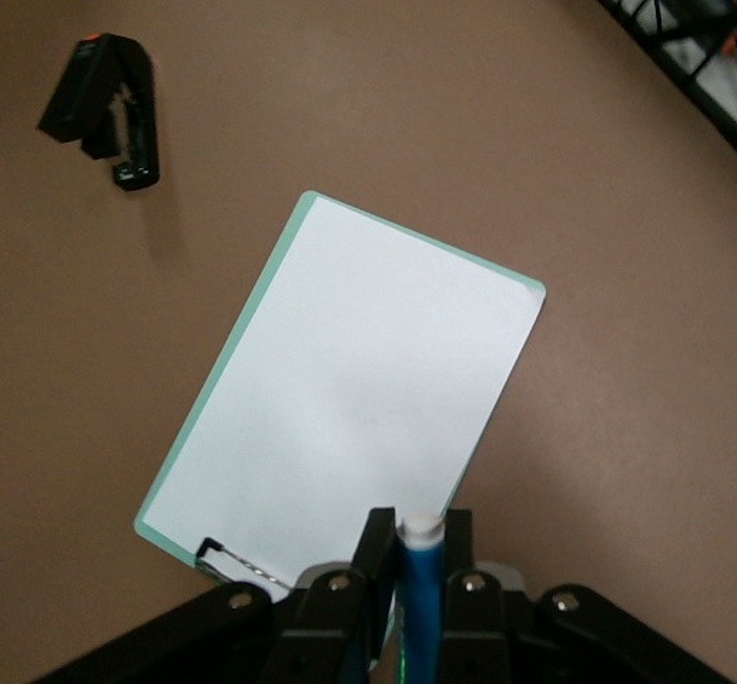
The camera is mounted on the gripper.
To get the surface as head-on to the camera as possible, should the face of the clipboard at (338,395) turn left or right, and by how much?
turn it 22 degrees right
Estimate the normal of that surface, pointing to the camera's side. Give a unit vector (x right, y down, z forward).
[-0.32, -0.19, -0.93]
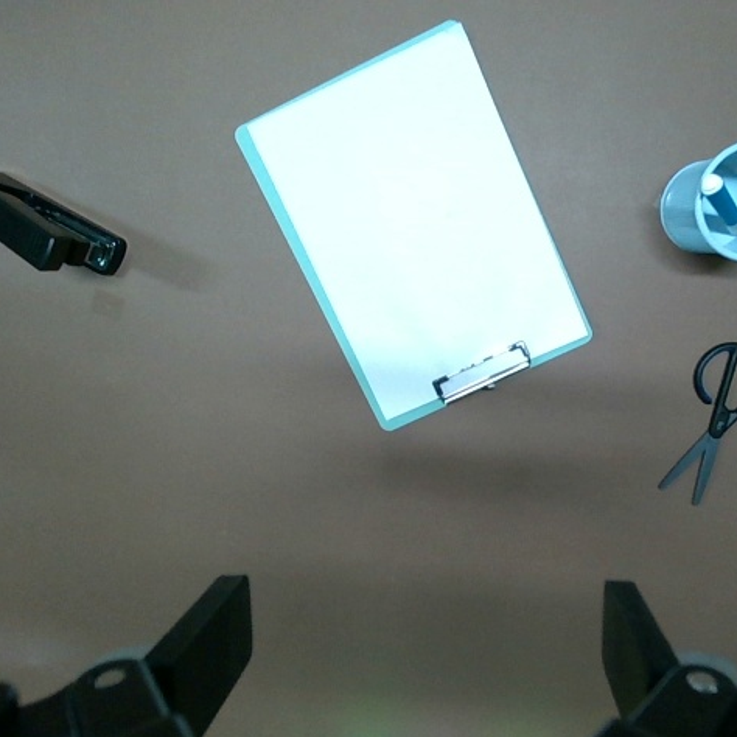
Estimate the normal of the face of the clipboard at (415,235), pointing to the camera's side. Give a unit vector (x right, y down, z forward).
[-0.18, 0.17, -0.97]
